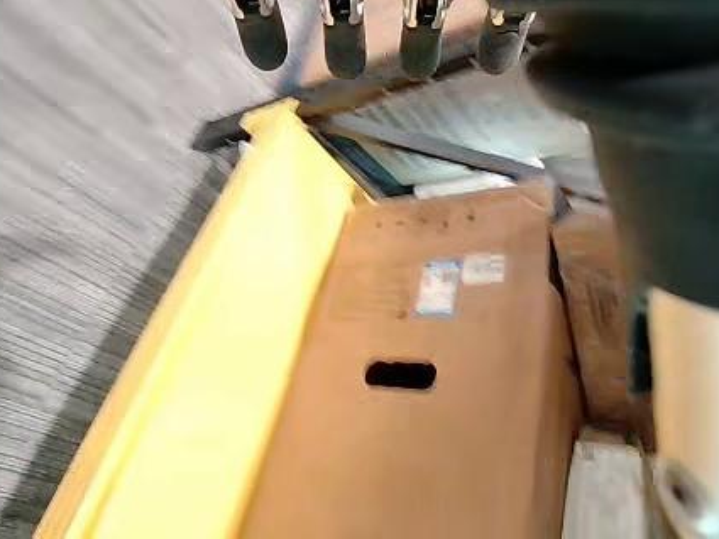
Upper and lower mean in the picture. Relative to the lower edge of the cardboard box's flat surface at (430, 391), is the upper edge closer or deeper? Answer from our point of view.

Deeper

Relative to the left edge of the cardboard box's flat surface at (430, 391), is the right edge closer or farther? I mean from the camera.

Closer

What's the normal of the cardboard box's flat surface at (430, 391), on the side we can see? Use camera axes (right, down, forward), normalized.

x=-0.55, y=-0.48, z=-0.68

